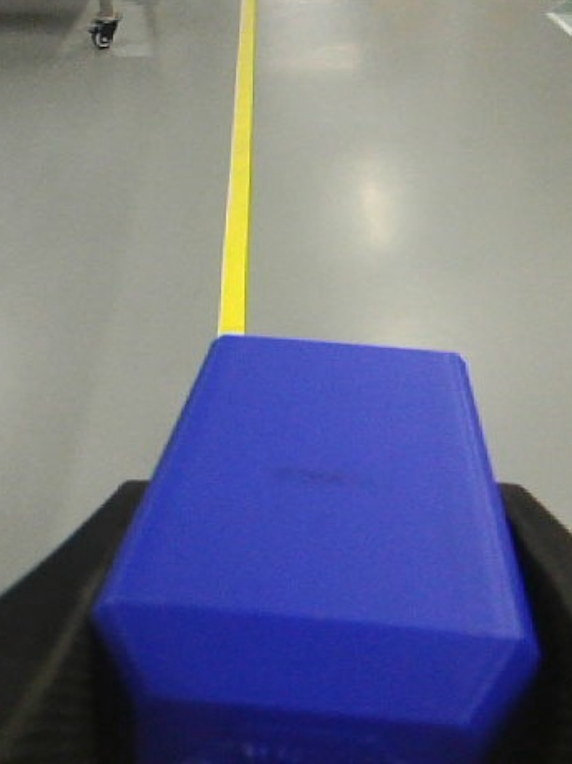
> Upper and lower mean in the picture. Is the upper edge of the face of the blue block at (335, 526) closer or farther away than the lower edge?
Farther away.
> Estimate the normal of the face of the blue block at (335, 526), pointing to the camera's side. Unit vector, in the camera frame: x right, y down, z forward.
x=0.03, y=-0.89, z=-0.46
